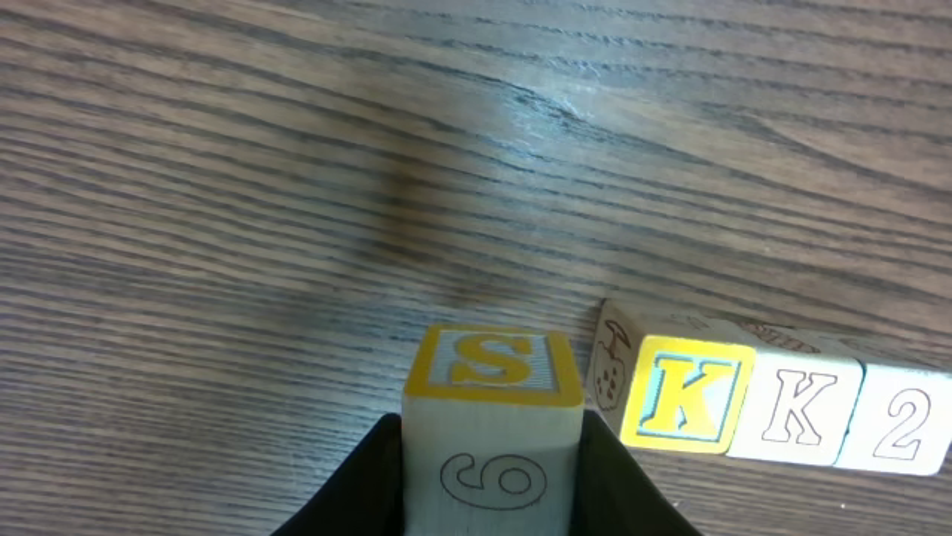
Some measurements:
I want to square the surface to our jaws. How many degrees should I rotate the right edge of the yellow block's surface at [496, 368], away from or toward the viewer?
Turn it 3 degrees toward the viewer.
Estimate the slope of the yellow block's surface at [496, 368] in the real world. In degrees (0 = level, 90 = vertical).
83 degrees.
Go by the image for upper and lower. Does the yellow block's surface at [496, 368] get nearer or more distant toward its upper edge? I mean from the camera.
More distant.
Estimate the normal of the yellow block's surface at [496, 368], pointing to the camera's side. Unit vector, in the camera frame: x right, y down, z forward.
x=0.07, y=-0.95, z=-0.32
